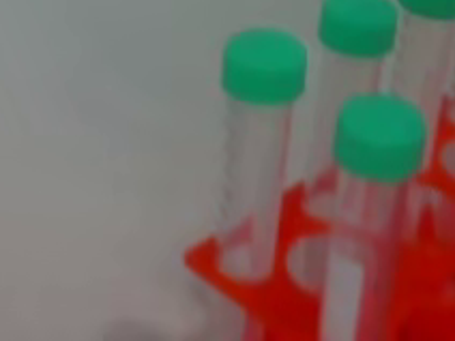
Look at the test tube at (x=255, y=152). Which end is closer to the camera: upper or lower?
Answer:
The upper end.
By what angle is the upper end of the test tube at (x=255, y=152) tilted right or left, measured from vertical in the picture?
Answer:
Right by 6 deg.
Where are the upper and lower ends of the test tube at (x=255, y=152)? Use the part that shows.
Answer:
(x=268, y=29) and (x=242, y=281)
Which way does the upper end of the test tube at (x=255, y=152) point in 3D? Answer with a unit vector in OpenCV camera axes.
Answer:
(0.07, -0.78, -0.62)
